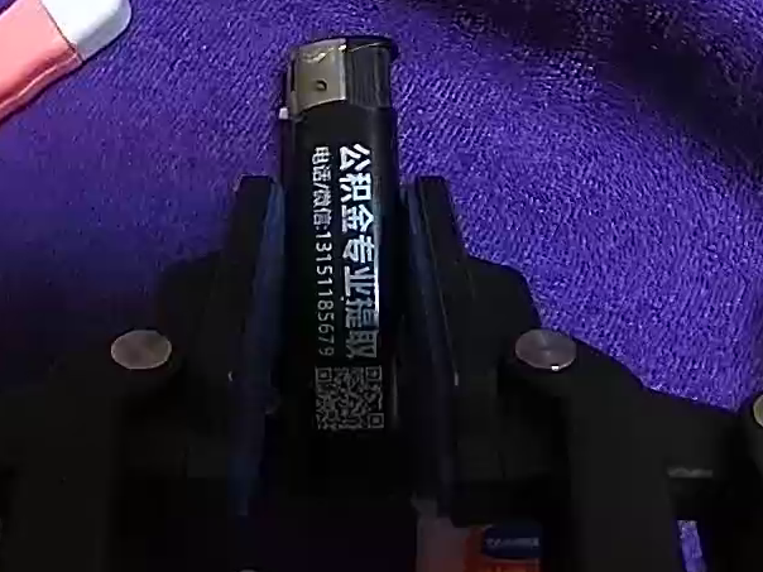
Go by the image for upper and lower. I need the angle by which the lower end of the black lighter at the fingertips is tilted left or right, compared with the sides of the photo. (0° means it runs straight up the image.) 1 degree left
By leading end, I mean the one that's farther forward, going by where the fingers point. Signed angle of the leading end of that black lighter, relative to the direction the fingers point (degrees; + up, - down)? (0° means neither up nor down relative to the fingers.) 49
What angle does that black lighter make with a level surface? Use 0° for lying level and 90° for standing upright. 0 degrees
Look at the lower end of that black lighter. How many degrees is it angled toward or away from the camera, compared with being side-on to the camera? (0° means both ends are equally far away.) 8 degrees toward
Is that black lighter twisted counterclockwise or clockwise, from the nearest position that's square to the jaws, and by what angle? 1 degree clockwise
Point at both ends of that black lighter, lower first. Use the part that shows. (336, 491) and (341, 35)
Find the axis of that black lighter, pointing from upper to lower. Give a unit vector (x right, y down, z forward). x=0.00, y=0.99, z=-0.11
